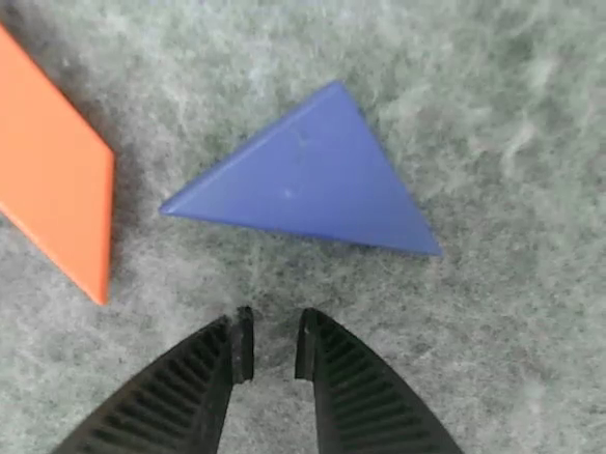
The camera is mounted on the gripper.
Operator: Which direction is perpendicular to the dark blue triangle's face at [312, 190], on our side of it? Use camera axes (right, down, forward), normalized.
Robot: [0.14, 0.20, -0.97]
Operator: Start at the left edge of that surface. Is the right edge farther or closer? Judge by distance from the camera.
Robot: Farther
